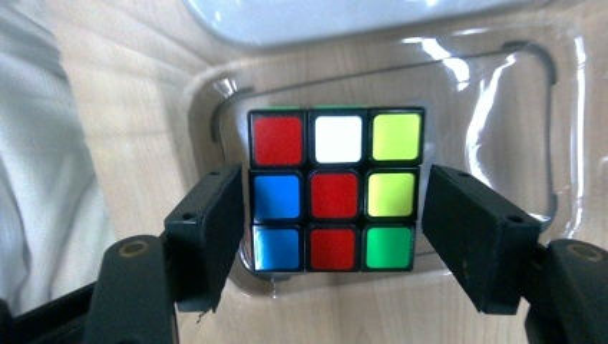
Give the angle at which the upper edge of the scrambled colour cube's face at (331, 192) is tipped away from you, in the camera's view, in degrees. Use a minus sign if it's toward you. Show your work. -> Normal (right, down, forward): [-0.02, 0.18, -0.98]
Result: -14
